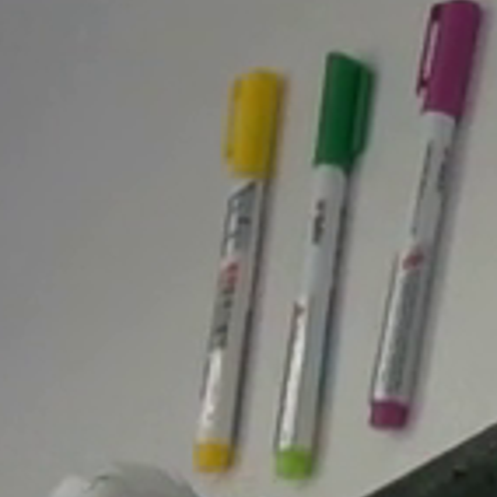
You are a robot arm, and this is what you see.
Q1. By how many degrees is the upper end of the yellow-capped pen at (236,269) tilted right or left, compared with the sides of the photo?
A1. 7° right

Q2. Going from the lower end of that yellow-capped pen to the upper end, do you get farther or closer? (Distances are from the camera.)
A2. farther

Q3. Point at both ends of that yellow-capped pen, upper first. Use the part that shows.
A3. (262,70) and (211,471)

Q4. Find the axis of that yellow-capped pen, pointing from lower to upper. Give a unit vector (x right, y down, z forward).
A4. [0.11, -0.92, 0.37]

